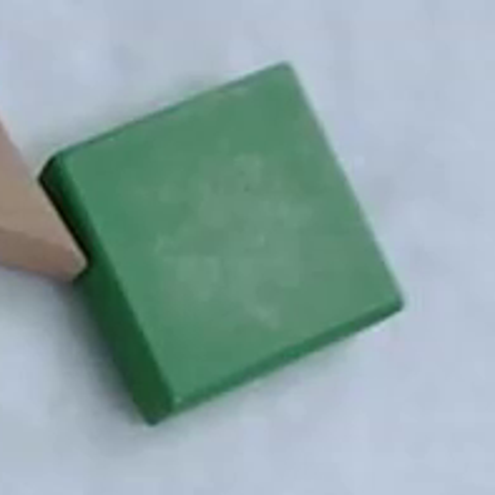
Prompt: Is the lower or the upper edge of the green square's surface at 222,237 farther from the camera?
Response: upper

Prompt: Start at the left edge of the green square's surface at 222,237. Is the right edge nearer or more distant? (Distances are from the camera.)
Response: more distant

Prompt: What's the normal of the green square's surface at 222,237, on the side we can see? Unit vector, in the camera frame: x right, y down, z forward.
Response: (0.41, -0.36, -0.84)

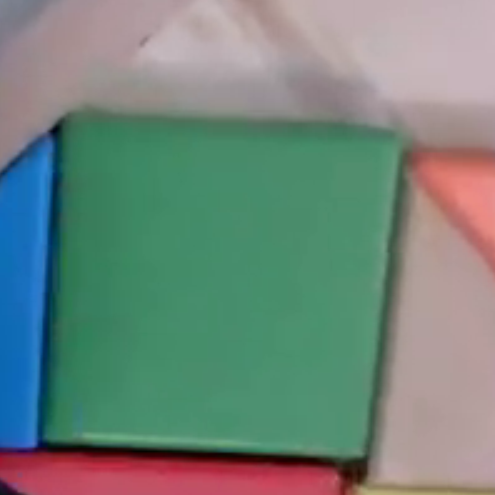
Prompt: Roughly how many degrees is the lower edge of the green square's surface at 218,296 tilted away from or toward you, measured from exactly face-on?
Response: away by 10 deg

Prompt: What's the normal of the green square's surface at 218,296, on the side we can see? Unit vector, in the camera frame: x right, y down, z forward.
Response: (0.24, 0.12, -0.96)

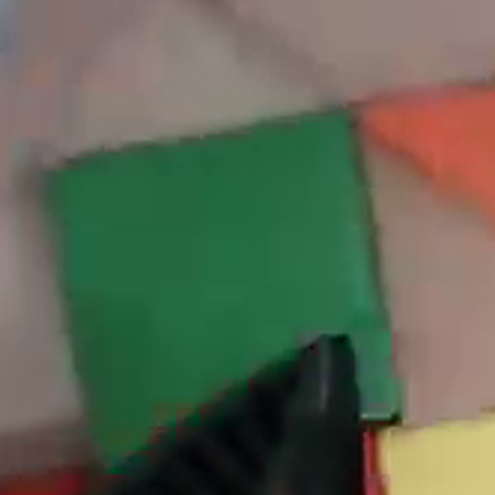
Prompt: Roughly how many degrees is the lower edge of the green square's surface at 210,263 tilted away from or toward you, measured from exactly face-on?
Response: away by 4 deg

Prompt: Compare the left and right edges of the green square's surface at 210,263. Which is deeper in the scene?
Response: left

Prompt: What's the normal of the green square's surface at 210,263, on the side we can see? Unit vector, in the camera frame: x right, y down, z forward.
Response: (-0.21, 0.06, -0.98)

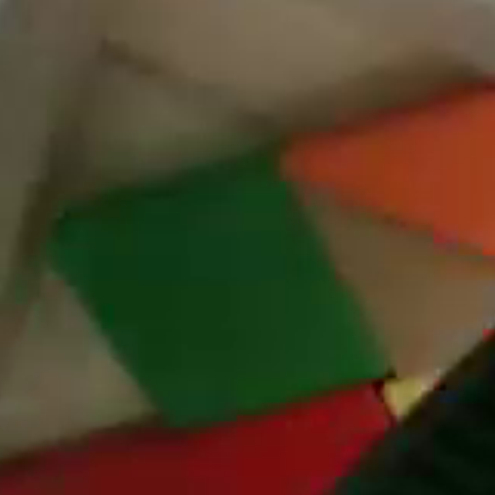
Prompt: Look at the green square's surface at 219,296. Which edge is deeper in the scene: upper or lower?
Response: lower

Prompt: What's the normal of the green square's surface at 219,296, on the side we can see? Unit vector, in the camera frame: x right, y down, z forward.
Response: (-0.42, 0.50, -0.76)

